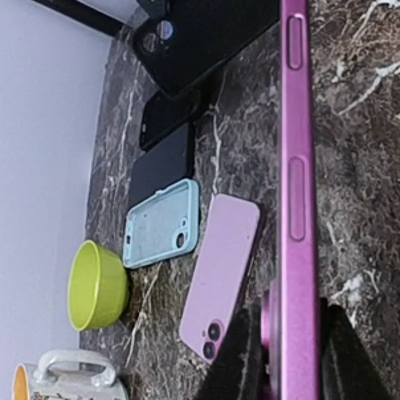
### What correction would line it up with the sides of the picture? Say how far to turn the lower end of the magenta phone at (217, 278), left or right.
Turn it right by 15°.

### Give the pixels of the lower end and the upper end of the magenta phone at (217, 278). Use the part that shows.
(195, 358) and (238, 198)

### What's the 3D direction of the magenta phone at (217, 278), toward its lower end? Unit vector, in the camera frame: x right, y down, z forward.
(-0.27, 0.96, 0.02)

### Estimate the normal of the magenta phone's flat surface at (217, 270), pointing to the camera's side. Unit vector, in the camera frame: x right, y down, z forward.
(-0.83, -0.22, -0.52)

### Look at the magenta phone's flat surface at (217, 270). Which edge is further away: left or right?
The left edge.

